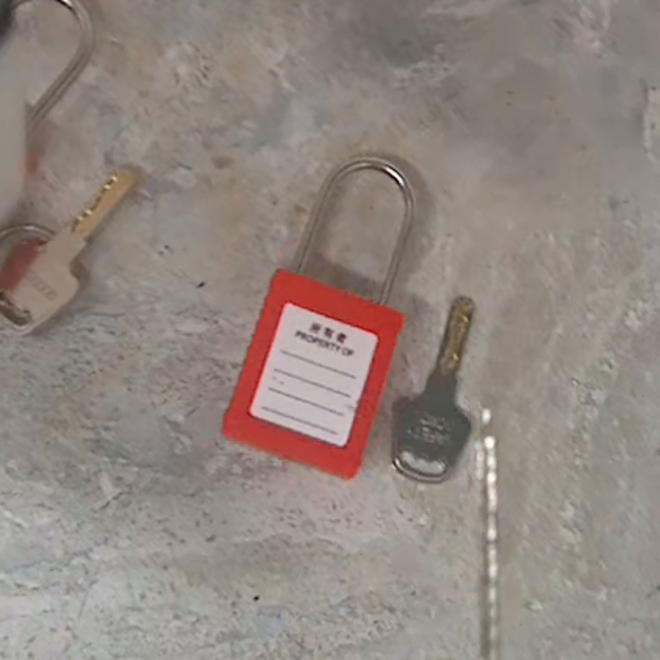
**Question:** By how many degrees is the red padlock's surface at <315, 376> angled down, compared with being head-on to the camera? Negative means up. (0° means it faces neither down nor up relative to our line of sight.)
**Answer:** -7

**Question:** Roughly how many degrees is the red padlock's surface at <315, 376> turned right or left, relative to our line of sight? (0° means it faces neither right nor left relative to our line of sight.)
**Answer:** 4° right.

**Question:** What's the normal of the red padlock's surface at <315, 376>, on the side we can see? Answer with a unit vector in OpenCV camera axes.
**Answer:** (0.08, -0.16, -0.98)

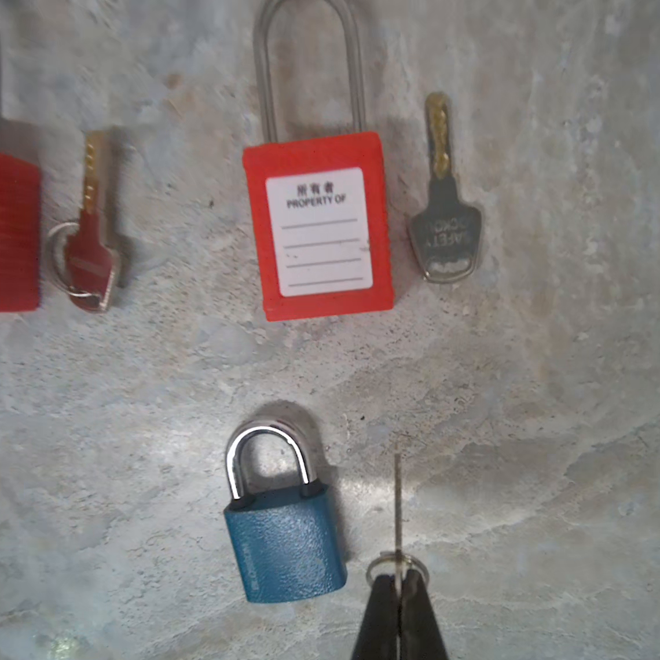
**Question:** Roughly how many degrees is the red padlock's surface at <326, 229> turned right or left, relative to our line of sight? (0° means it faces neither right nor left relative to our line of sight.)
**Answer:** 12° left.

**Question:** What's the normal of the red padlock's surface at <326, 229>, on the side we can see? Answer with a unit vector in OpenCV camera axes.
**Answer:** (-0.19, 0.10, -0.98)

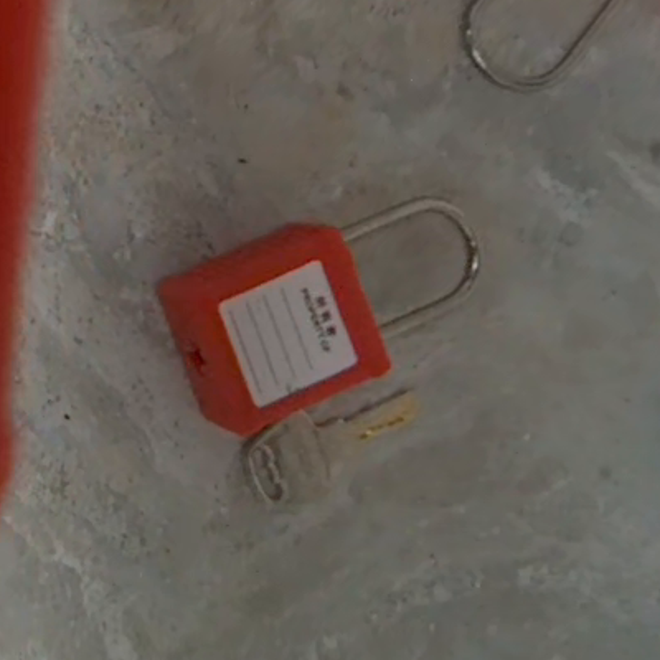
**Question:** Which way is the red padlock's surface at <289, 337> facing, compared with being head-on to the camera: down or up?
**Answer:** Down.

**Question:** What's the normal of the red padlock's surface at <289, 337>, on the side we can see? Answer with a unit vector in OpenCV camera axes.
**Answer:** (0.51, 0.12, -0.85)

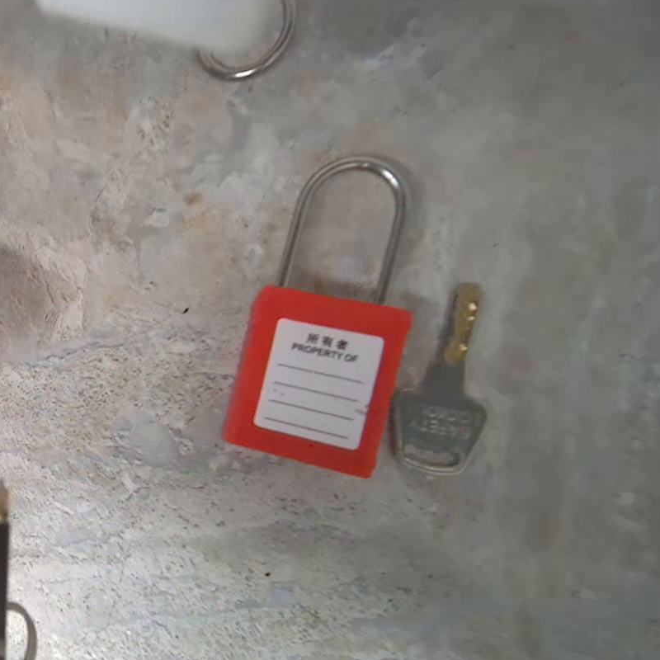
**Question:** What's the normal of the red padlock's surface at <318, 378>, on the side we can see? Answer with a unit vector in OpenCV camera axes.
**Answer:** (0.23, -0.12, -0.97)

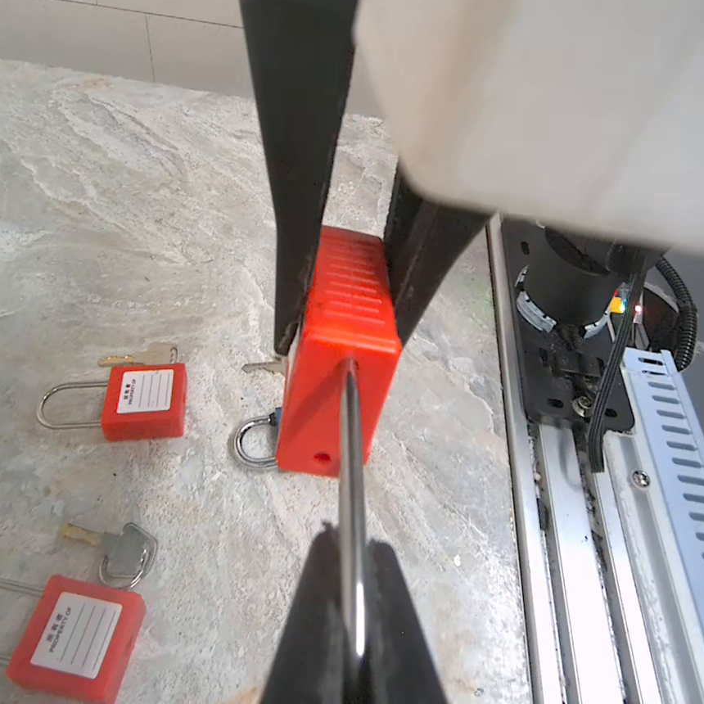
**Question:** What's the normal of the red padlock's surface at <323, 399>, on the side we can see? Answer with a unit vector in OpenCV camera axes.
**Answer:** (-0.01, 0.60, -0.80)

